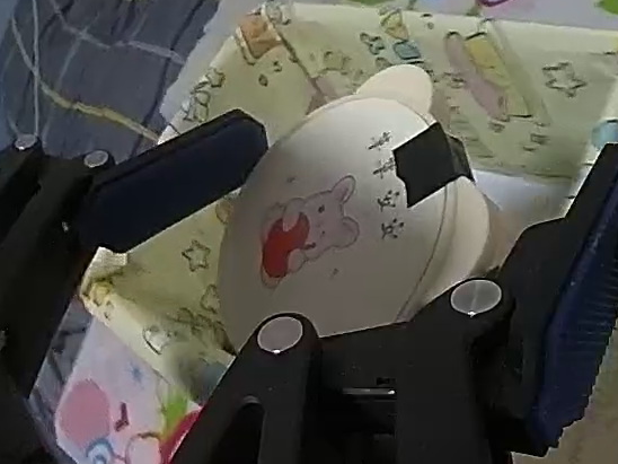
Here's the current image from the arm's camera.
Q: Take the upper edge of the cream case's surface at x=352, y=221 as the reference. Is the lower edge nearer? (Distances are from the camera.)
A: Yep.
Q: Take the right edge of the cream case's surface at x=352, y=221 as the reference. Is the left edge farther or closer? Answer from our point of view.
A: Farther.
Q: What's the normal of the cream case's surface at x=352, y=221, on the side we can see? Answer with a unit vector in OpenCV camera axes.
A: x=-0.63, y=-0.45, z=-0.63
